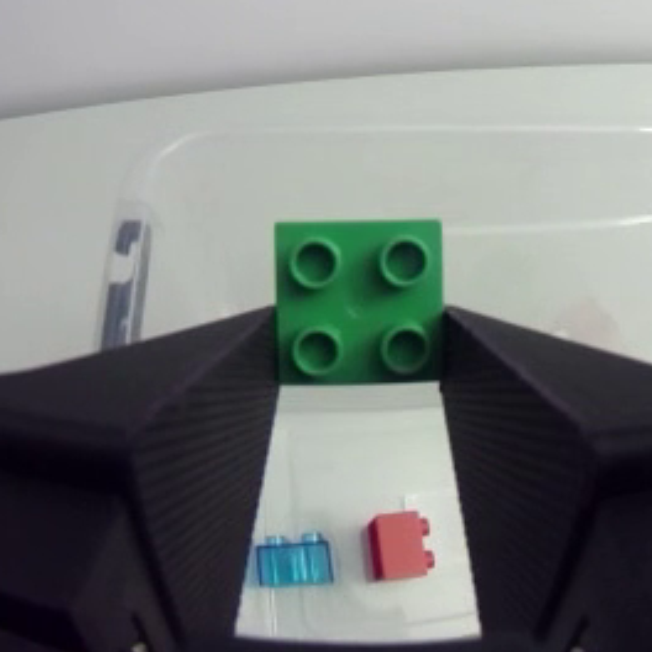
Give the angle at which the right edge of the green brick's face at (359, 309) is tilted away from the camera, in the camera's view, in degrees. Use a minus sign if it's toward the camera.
0
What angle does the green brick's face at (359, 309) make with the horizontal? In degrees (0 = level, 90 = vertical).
40°
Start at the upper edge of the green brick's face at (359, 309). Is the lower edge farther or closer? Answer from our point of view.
farther
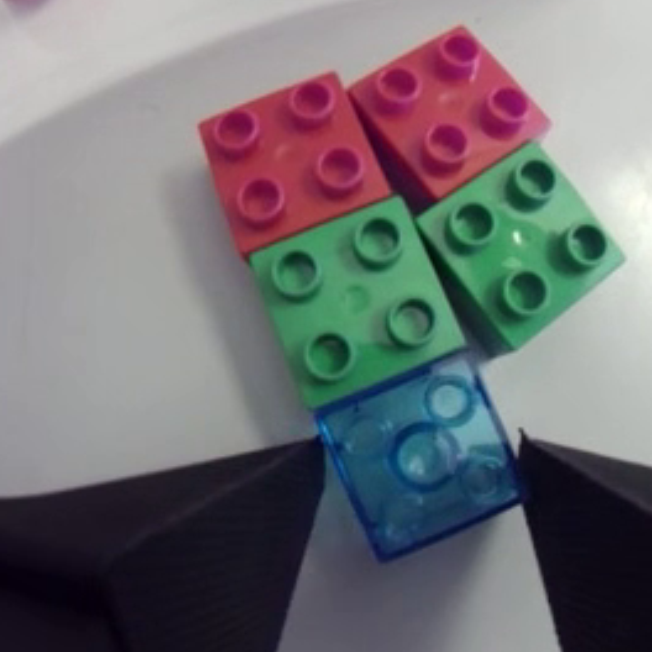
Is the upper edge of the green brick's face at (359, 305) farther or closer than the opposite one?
farther
